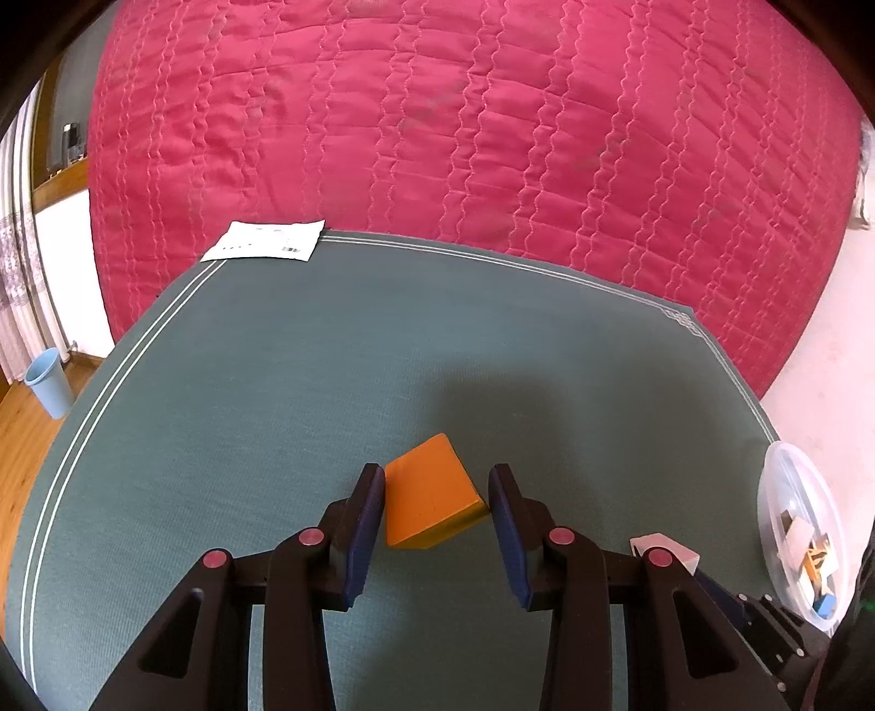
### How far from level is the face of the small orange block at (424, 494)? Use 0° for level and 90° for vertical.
40°.

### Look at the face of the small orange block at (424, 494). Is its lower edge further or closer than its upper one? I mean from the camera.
Closer.

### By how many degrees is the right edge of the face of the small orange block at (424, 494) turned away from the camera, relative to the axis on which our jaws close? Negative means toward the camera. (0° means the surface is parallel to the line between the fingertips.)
-30

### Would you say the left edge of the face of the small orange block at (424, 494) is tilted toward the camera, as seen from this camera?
No.

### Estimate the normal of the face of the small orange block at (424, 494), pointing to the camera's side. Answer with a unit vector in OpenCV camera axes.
[-0.49, -0.76, -0.43]

